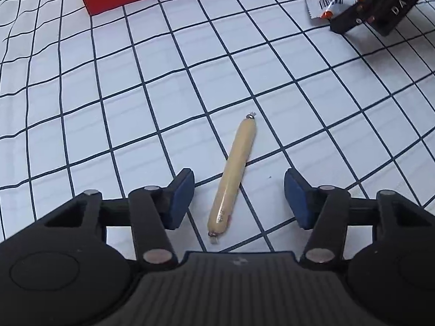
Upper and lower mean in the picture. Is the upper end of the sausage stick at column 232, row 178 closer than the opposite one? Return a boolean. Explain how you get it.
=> Ends: upper column 251, row 112; lower column 211, row 242
Axis, lower to upper (right, down, forward): [0.30, -0.89, 0.34]
Result: false
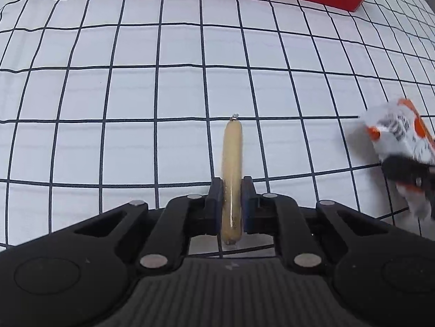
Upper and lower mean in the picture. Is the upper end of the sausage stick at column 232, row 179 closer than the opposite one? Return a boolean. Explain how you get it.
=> Ends: upper column 231, row 114; lower column 232, row 244
Axis, lower to upper (right, down, forward): [0.03, -0.81, 0.58]
Result: false
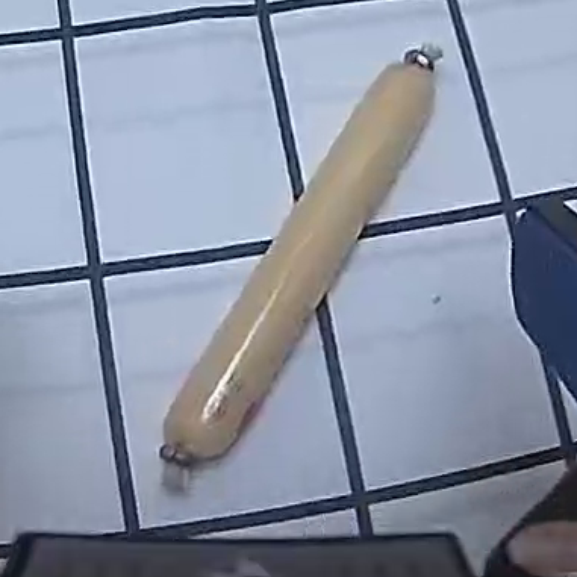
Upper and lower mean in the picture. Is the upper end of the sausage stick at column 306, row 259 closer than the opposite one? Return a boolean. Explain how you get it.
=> Ends: upper column 433, row 45; lower column 174, row 467
Axis, lower to upper (right, down, forward): [0.50, -0.82, 0.29]
Result: false
